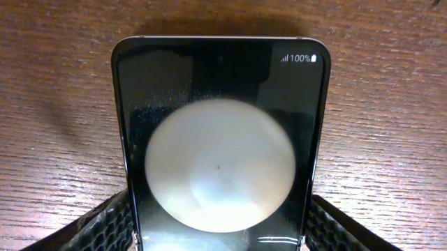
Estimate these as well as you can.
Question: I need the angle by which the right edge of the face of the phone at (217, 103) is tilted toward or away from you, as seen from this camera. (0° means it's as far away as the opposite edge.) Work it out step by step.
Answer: Normal (right, down, forward): x=0.00, y=0.16, z=-0.99
Result: toward by 2°

